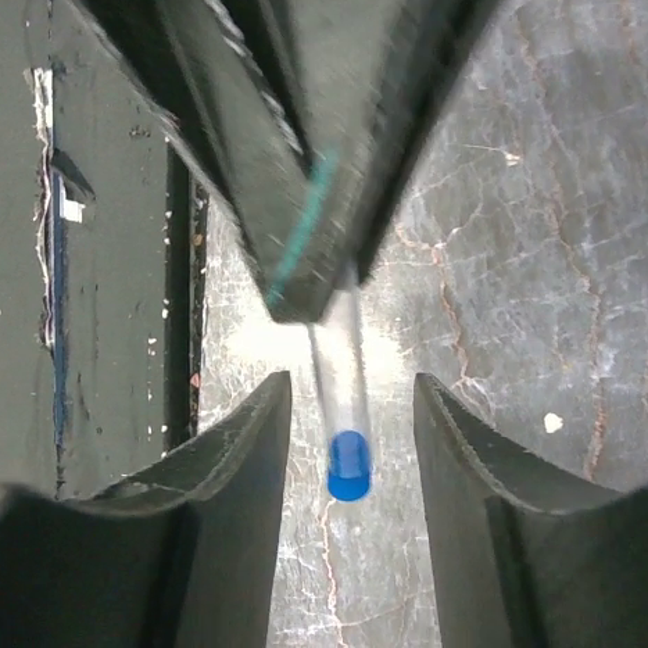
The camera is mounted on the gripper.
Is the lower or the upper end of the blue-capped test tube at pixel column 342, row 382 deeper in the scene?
the lower end
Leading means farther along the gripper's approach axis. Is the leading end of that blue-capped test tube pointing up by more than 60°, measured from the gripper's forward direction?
yes
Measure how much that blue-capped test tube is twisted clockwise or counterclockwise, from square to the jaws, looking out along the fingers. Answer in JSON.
{"direction": "counterclockwise", "degrees": 2}
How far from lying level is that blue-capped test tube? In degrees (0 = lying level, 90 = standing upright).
24°
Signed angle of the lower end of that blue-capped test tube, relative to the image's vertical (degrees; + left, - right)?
-4
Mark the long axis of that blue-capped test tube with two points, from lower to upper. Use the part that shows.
column 351, row 501 and column 333, row 268
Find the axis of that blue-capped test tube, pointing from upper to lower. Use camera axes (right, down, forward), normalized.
x=0.08, y=0.86, z=0.51
